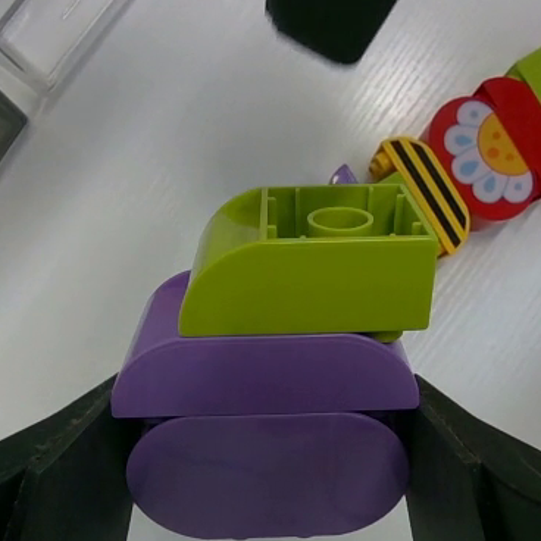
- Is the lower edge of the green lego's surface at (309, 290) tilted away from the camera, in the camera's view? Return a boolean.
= true
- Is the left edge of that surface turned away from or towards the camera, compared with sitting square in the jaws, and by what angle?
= towards by 1°
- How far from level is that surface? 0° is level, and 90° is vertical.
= 32°
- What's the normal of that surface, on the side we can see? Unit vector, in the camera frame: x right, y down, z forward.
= (-0.02, 0.44, -0.90)
